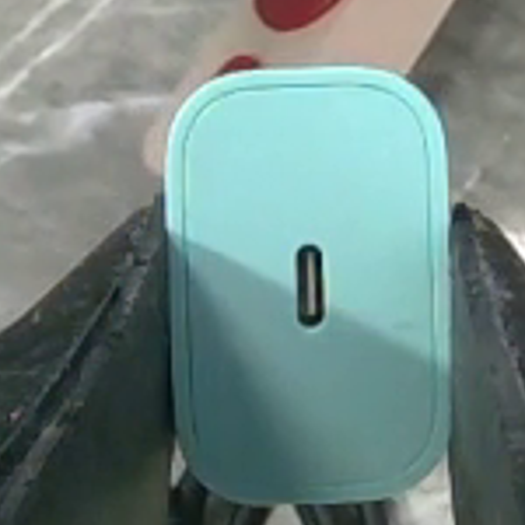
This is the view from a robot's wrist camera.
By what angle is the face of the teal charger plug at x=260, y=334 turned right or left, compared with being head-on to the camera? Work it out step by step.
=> Normal (right, down, forward): [-0.02, 0.17, -0.99]
Result: left by 1 deg
